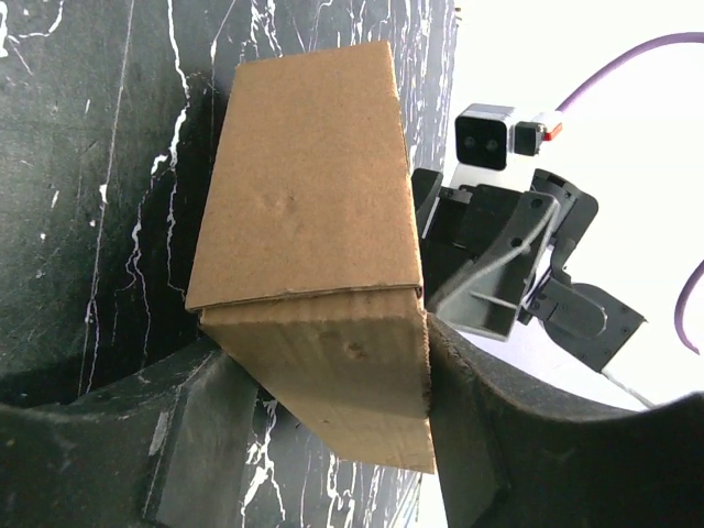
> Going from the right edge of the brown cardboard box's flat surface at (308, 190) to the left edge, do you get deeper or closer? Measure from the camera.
Deeper
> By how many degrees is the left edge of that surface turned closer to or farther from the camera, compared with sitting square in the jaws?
7° farther from the camera
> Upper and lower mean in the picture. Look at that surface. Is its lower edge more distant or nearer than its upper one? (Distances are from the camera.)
Nearer
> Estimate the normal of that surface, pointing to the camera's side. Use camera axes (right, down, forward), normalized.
x=-0.11, y=-0.54, z=-0.84
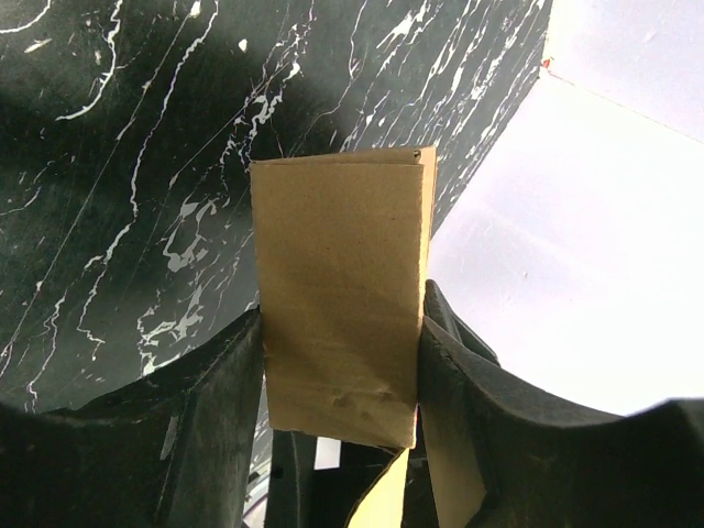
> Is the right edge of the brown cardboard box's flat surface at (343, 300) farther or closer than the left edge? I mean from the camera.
Closer
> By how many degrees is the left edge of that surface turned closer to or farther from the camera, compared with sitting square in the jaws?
11° farther from the camera
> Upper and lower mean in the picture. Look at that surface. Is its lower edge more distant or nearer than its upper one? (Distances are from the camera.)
More distant
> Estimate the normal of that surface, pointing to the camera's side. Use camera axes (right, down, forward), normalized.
x=-0.18, y=0.27, z=-0.94
